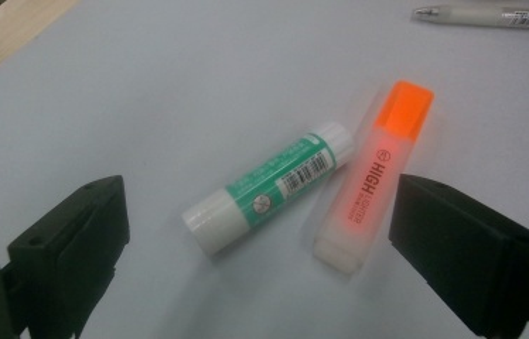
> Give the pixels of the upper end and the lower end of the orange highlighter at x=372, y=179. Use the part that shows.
x=417, y=84 and x=331, y=265
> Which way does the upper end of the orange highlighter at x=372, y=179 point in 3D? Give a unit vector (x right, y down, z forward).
x=0.49, y=-0.78, z=0.39
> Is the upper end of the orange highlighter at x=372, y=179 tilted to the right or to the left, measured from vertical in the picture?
right
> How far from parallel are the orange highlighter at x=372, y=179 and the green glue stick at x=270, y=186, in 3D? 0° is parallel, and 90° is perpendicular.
23 deg
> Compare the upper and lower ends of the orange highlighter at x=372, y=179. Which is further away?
upper
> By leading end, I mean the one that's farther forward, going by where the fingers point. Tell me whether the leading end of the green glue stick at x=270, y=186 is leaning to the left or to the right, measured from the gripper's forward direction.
right
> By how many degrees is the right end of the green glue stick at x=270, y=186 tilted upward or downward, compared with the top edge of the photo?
up by 34 deg
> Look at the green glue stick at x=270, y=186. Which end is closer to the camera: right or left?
left
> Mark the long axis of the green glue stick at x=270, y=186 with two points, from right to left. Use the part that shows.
x=348, y=133 and x=194, y=238
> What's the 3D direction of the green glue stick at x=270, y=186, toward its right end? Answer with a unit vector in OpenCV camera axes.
x=0.79, y=-0.53, z=0.29
